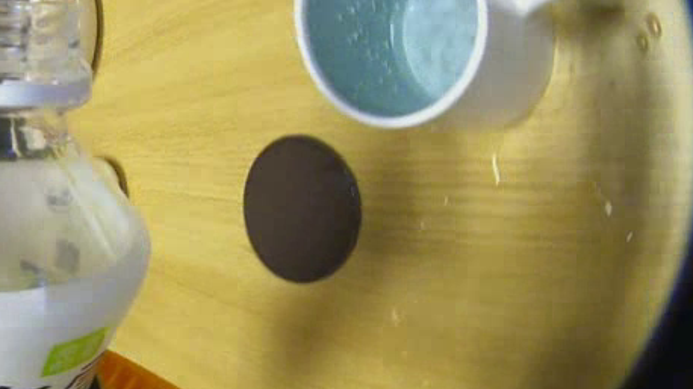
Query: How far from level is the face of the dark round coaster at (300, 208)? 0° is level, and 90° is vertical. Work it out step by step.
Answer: Normal (right, down, forward): x=-0.50, y=0.07, z=-0.87
Up: x=-0.55, y=0.09, z=-0.83
Result: 4°
